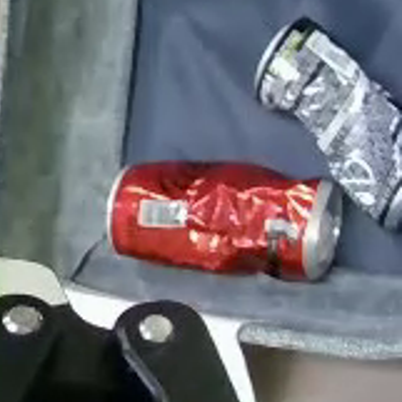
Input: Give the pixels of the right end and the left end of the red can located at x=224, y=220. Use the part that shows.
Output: x=339, y=230 and x=107, y=209
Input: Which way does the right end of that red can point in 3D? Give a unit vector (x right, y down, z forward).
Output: x=0.94, y=0.10, z=-0.33
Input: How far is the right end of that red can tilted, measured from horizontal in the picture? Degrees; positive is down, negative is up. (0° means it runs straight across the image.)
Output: 5
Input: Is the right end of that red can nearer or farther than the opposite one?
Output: Nearer
